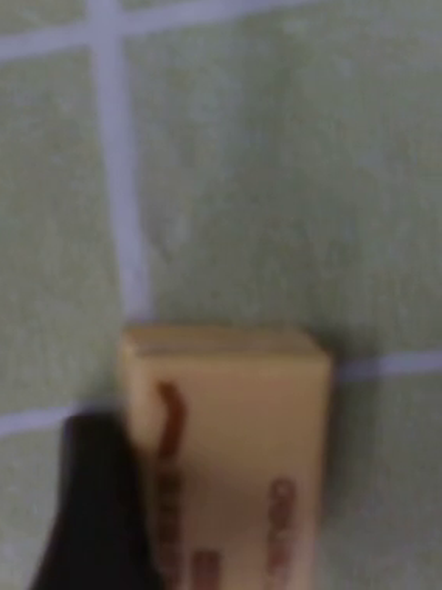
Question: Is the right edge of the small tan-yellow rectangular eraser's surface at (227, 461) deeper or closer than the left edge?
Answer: deeper

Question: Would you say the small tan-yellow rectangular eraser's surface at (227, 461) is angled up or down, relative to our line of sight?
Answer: down

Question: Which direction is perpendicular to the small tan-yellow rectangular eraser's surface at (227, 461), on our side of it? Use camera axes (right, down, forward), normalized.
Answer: x=0.26, y=0.35, z=-0.90

